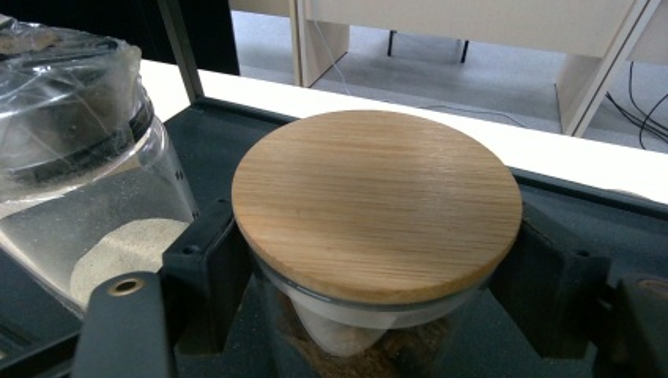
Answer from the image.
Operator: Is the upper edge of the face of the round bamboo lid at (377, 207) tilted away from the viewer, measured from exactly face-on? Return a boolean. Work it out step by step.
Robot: Normal (right, down, forward): (0.01, -0.70, -0.71)
Result: True
